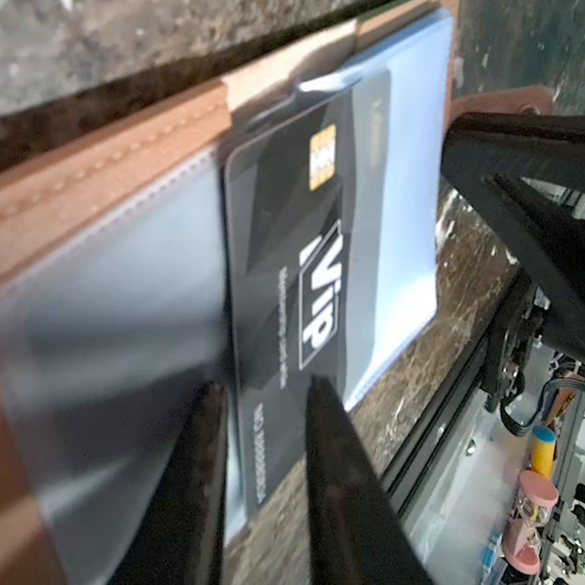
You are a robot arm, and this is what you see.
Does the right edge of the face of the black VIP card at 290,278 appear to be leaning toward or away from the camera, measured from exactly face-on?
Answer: away
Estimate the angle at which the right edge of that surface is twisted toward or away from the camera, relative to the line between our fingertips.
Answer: away by 46°
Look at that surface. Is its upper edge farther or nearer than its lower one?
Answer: nearer
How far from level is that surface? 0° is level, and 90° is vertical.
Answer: 2°
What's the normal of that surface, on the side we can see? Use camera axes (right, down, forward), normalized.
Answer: x=0.77, y=0.40, z=-0.50
